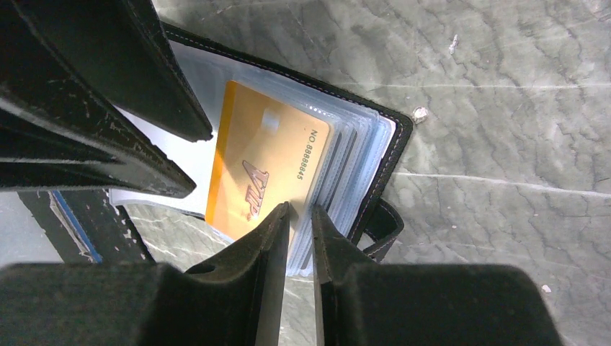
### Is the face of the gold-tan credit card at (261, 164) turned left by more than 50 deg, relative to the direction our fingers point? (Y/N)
N

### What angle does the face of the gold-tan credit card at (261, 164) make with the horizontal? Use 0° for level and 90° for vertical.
3 deg

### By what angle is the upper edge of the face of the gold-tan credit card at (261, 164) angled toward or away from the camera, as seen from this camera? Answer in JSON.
{"direction": "toward", "degrees": 21}

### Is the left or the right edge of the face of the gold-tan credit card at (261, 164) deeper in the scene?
the left edge

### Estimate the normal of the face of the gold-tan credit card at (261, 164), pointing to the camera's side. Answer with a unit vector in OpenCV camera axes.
x=-0.42, y=0.32, z=-0.85

